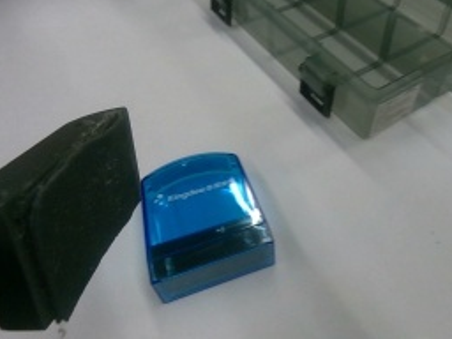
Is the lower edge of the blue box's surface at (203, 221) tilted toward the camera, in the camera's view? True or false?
true
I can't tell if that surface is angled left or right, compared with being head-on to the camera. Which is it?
left
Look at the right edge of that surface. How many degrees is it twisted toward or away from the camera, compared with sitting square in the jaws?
away from the camera by 1 degree
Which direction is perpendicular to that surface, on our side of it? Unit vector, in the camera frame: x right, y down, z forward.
(-0.12, -0.58, -0.81)
